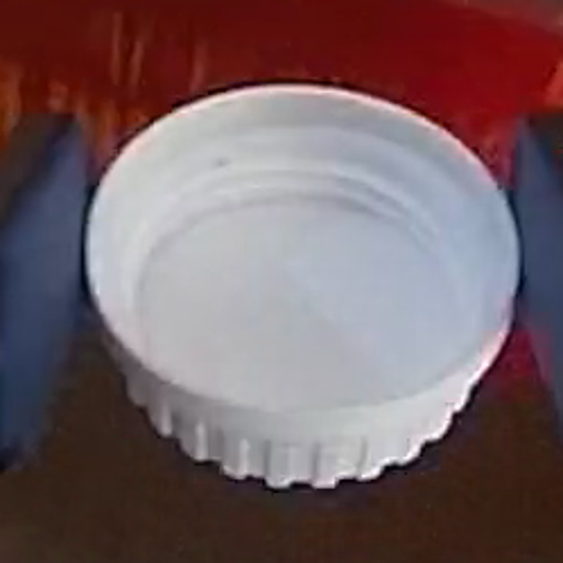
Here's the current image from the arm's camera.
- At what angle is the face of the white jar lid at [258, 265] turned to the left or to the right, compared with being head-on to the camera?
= 4° to the left
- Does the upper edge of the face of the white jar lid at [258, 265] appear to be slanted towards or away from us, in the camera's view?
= Away from us
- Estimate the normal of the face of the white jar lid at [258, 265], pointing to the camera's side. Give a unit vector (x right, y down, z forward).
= (-0.05, -0.62, -0.78)
